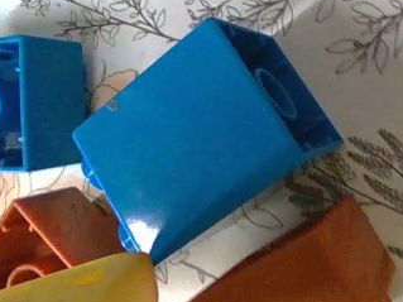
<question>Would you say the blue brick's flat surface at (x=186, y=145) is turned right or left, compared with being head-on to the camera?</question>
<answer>left</answer>
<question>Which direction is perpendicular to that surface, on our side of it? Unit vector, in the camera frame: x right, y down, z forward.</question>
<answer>x=-0.49, y=0.08, z=-0.87</answer>
